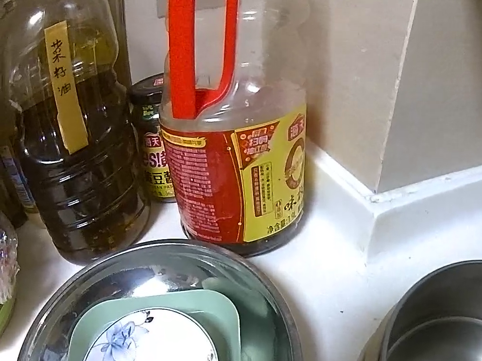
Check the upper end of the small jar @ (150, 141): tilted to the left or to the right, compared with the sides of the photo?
left

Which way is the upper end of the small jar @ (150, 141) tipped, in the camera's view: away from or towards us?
towards

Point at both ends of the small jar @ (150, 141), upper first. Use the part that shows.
(142, 78) and (162, 205)

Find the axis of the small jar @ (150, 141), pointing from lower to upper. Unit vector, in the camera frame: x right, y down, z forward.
[-0.08, -0.86, -0.50]

